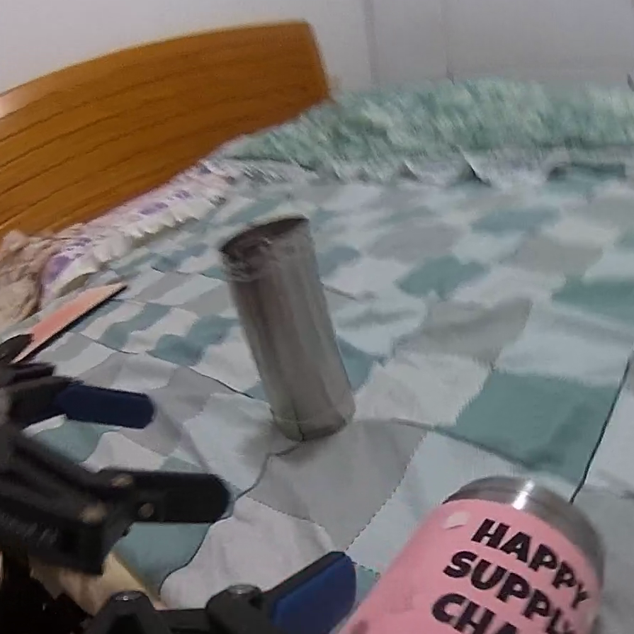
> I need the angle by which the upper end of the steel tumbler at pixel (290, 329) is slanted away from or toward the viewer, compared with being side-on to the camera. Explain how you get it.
Ends: upper (263, 222); lower (323, 436)
Axis, lower to upper (right, down, forward): (-0.24, -0.89, -0.39)
Result: toward by 25 degrees
